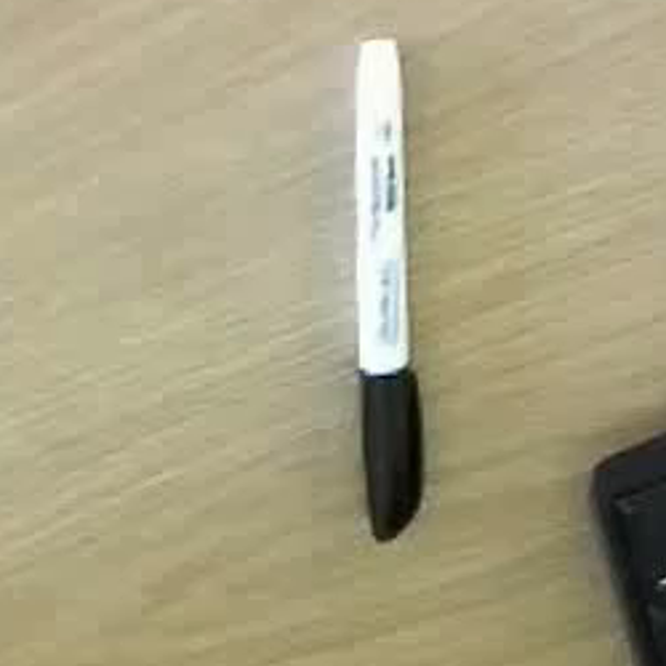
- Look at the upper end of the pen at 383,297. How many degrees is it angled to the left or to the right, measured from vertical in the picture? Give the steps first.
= Ends: upper 370,41; lower 396,539
Result: 3° to the left
